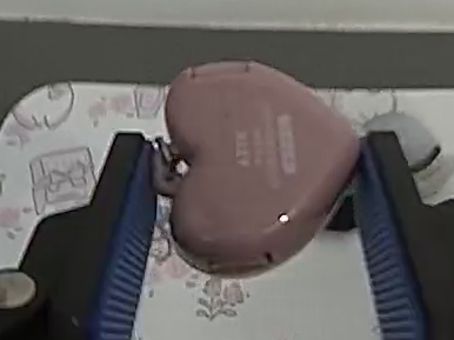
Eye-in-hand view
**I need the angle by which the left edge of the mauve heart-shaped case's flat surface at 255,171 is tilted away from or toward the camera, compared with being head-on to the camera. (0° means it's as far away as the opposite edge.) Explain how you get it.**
Normal (right, down, forward): (0.01, -0.42, -0.91)
Result: Toward by 2°

